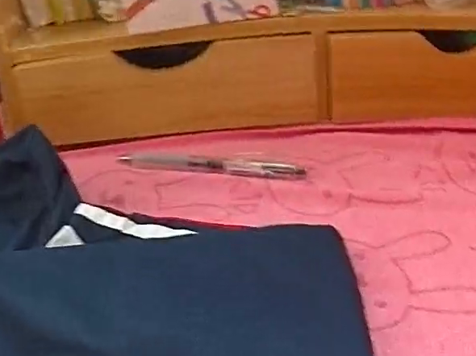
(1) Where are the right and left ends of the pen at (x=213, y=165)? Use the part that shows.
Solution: (x=307, y=173) and (x=118, y=158)
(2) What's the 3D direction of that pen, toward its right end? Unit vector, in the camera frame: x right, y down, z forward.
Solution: x=0.98, y=0.08, z=-0.19
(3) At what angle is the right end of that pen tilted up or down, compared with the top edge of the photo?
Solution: 5° down
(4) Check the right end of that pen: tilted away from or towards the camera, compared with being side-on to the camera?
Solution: towards the camera
